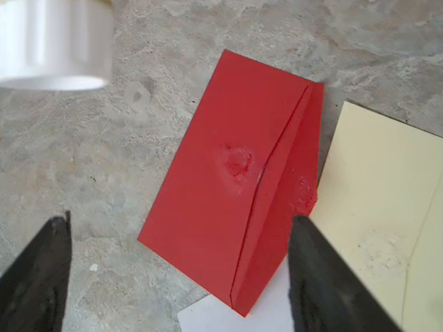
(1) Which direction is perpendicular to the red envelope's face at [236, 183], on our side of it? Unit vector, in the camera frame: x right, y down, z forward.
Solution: (-0.18, -0.18, -0.97)
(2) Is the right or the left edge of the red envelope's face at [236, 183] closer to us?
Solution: Right.
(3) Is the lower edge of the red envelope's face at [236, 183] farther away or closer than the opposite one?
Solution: Closer.
